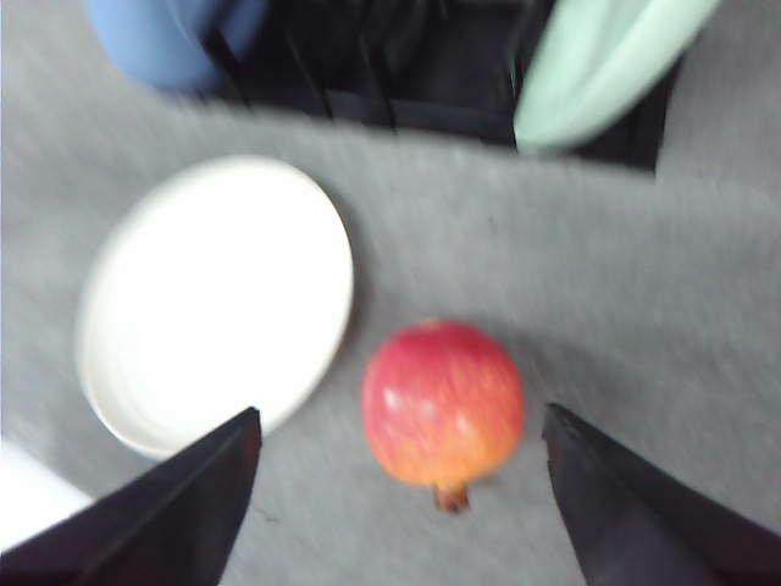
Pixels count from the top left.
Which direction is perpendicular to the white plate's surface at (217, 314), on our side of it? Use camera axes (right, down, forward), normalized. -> x=-0.34, y=-0.33, z=-0.88
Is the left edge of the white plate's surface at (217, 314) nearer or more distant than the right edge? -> More distant.
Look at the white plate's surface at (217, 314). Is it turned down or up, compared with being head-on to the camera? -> Up.
